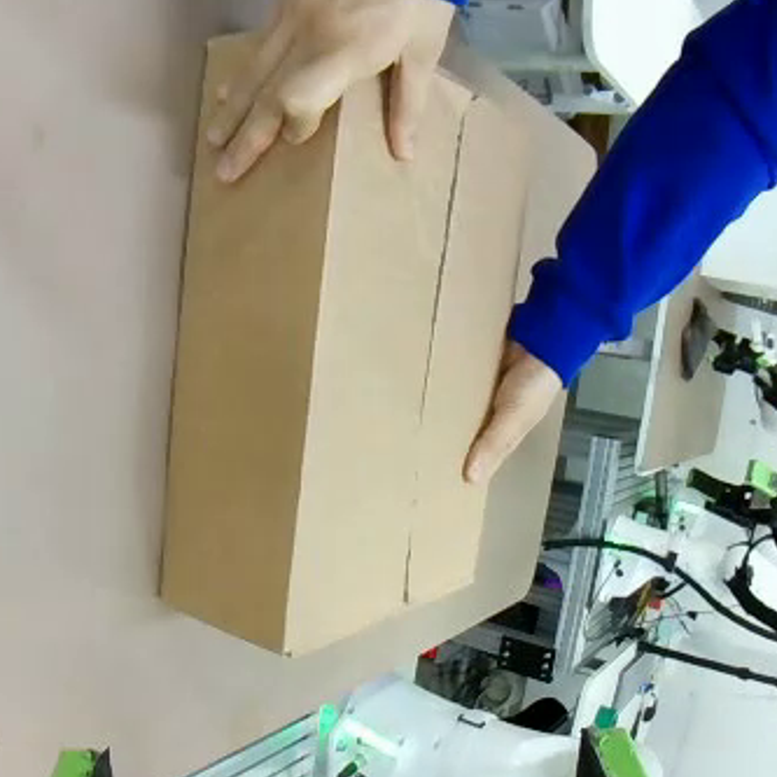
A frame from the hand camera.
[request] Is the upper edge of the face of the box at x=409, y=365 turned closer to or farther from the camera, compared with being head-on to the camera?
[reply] closer to the camera
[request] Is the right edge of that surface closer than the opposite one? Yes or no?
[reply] no
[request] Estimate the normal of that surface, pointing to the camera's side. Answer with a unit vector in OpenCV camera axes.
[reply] x=0.84, y=0.15, z=-0.51
